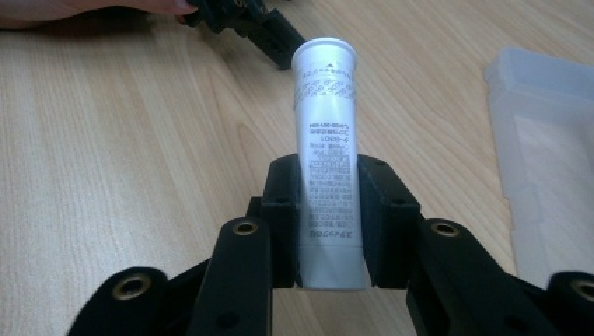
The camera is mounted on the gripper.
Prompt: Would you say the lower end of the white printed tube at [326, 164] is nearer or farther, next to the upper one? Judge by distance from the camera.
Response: Nearer

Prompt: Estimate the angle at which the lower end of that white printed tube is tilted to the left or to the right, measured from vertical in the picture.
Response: 1° right

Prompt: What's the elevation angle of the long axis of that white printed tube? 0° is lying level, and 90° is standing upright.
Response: 13°

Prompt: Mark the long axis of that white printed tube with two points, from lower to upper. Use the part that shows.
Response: [328, 289] and [324, 38]

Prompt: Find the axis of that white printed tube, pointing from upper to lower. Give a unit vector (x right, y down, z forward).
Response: (-0.02, 0.95, -0.31)

